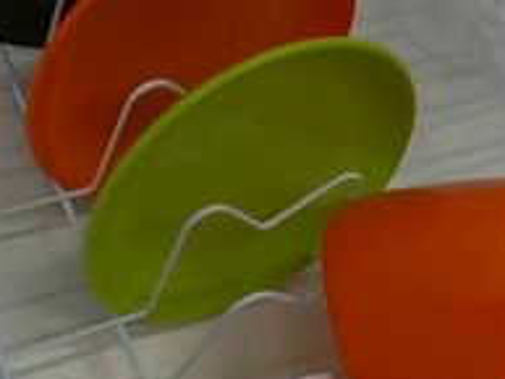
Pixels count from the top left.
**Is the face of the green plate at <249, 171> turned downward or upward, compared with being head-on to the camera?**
down

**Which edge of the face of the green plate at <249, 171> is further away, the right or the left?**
right

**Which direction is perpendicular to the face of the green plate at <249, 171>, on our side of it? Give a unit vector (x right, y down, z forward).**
(0.52, 0.65, -0.55)

